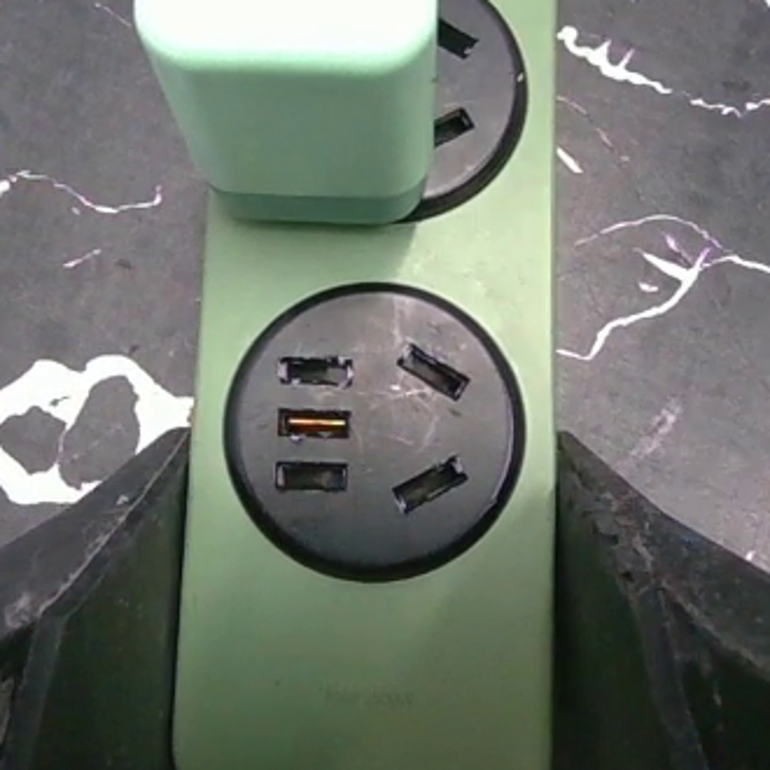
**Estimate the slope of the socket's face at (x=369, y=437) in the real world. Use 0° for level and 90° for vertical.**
2 degrees.

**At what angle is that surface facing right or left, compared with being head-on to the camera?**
0 degrees.

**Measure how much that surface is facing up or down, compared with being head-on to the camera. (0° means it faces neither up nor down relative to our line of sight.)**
3 degrees up.

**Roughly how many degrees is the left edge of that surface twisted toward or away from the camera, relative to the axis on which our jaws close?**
1 degree toward.

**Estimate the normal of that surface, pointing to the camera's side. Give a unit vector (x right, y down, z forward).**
x=0.01, y=-0.11, z=-0.99

